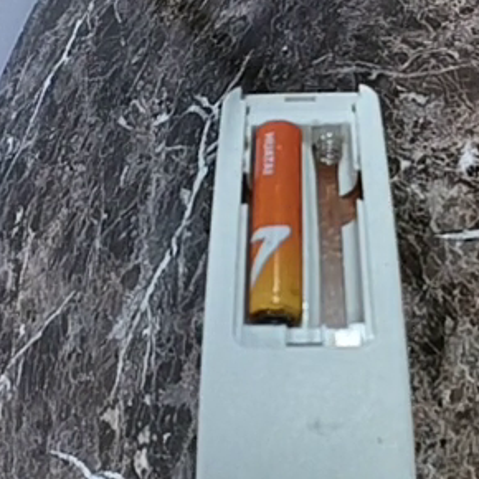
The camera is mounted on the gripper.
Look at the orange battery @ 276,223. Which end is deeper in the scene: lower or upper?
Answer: Upper.
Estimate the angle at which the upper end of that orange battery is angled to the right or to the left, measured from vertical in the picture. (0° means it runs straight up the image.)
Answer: Right by 1 degree.
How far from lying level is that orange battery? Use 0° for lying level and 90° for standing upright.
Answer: 4 degrees.
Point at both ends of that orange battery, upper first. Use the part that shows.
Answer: 277,122 and 275,324
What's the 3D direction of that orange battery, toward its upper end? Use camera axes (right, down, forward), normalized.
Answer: x=0.04, y=-0.87, z=0.49
